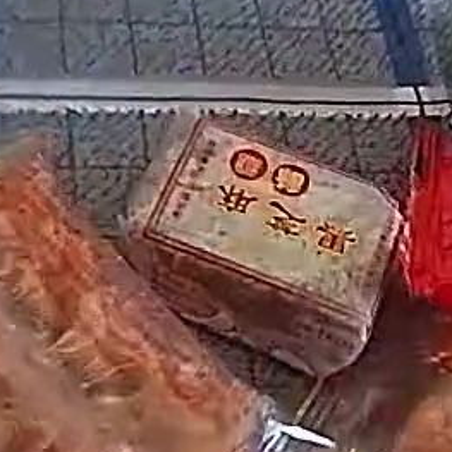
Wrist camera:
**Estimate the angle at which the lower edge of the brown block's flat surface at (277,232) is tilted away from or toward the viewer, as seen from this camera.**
29° toward the viewer

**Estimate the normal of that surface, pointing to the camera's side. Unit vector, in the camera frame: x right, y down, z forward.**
(0.15, -0.48, -0.86)

